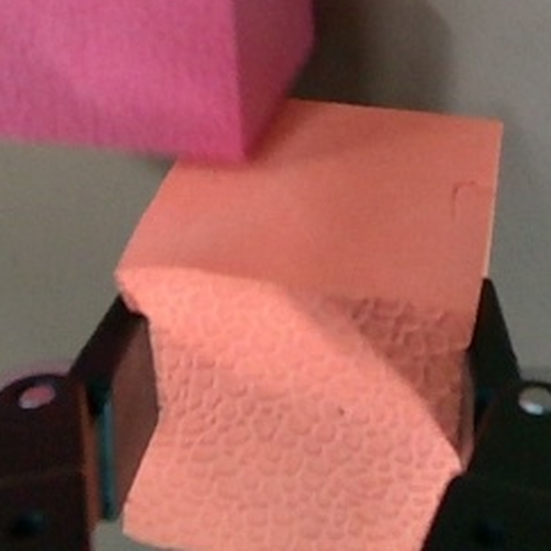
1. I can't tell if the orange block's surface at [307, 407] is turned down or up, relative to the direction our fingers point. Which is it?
Down
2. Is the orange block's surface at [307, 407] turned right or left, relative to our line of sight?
Left
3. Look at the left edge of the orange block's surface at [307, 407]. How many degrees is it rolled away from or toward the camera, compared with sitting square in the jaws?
Away by 10°
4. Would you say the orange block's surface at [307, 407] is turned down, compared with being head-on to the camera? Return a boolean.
True
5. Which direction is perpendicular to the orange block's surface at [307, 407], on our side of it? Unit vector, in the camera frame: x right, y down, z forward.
[-0.27, 0.53, -0.81]
